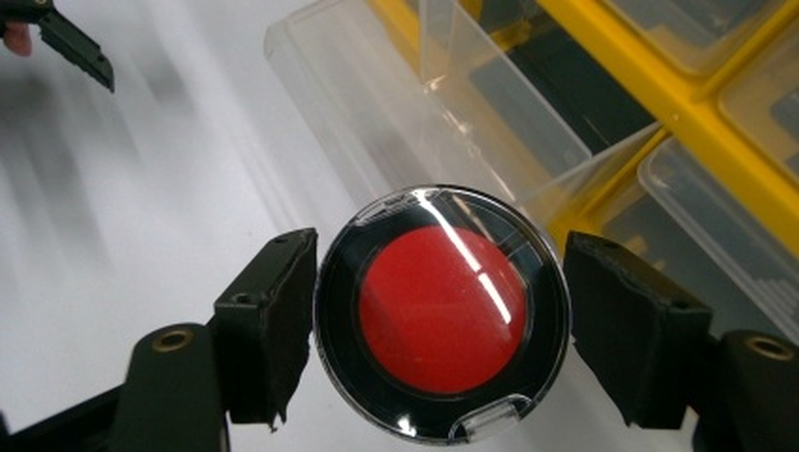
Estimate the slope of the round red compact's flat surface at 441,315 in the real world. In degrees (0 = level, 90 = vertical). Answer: 5°
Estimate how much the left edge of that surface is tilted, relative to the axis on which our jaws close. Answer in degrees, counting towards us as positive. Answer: -1
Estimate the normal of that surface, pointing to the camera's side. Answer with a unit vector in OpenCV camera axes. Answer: x=-0.01, y=-0.27, z=-0.96
